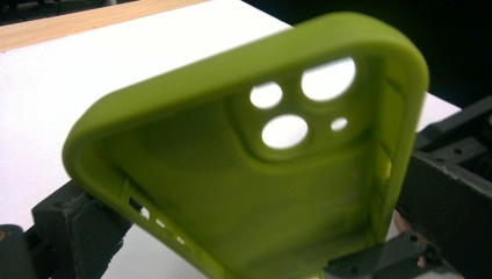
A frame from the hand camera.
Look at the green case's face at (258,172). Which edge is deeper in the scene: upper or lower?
lower
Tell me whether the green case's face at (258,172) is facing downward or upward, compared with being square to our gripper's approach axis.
down
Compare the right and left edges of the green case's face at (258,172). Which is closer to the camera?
left
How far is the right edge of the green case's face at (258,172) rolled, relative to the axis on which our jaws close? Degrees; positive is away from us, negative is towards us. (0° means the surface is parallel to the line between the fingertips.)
6
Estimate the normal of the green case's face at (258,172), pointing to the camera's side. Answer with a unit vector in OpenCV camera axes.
[0.11, 0.61, -0.79]
